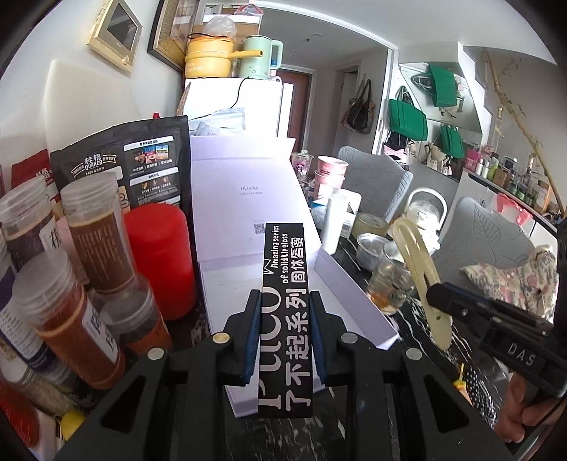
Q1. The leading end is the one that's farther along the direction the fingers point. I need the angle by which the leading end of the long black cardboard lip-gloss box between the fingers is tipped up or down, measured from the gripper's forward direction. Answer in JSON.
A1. {"direction": "up", "degrees": 33}

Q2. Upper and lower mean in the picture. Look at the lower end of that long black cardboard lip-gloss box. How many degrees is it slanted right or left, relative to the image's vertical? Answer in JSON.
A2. {"direction": "right", "degrees": 1}

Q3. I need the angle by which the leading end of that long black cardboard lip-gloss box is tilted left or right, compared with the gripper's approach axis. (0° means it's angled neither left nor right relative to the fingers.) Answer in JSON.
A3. {"direction": "none", "degrees": 0}

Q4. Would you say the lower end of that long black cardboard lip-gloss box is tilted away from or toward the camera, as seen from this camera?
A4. toward

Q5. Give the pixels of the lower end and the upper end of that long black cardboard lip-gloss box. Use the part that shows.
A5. <287, 418> and <284, 222>

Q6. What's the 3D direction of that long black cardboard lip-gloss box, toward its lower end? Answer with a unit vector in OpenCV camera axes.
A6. (0.01, 0.72, -0.70)

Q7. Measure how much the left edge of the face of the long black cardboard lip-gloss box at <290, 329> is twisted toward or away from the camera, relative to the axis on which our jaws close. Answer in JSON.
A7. {"direction": "away", "degrees": 1}

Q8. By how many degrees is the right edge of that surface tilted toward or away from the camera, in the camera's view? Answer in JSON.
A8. {"direction": "away", "degrees": 2}

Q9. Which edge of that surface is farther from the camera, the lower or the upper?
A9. upper

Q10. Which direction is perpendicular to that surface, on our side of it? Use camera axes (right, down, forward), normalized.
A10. (0.01, -0.69, -0.72)

